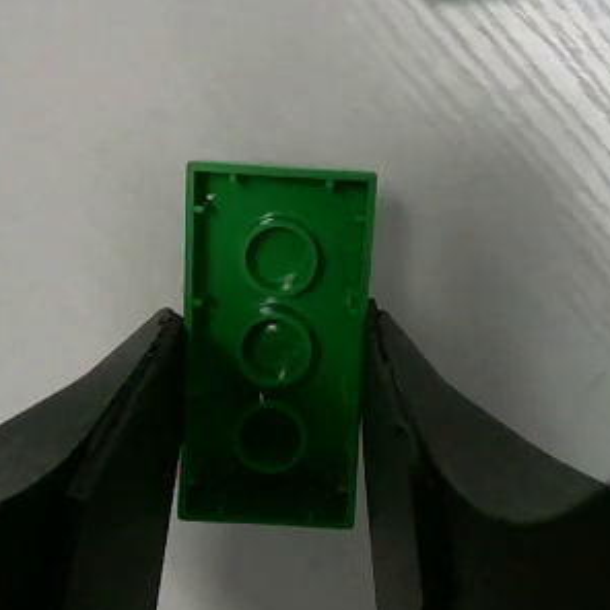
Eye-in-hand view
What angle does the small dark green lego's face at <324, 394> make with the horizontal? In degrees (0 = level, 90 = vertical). 11°
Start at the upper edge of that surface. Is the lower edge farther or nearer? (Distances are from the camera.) Farther
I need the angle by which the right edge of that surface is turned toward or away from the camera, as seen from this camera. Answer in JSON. {"direction": "toward", "degrees": 2}
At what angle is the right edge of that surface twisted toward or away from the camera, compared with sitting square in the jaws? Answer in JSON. {"direction": "toward", "degrees": 2}
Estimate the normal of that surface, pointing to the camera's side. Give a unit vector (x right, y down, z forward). x=-0.05, y=0.16, z=-0.99
